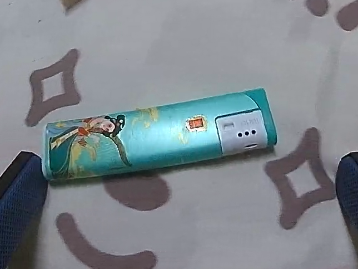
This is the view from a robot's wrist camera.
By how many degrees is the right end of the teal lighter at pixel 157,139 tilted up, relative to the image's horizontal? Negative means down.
10
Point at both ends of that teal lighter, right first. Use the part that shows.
272,115 and 40,156
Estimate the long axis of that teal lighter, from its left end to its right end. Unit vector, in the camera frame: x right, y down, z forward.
(0.98, -0.19, -0.02)
